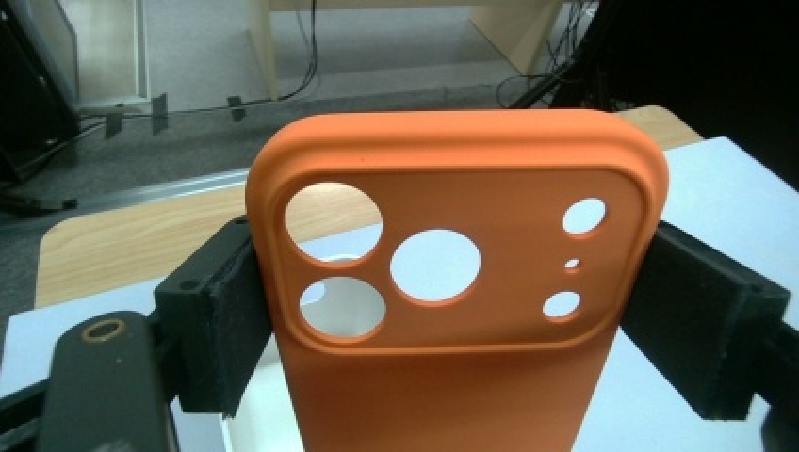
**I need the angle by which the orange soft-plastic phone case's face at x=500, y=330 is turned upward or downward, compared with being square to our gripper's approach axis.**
12 deg down

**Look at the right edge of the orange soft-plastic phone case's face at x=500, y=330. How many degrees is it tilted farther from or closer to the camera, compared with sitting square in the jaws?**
1 deg farther

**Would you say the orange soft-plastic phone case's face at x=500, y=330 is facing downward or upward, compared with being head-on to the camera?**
down

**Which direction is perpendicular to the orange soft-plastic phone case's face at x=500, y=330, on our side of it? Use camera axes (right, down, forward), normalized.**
(0.02, 0.49, -0.87)

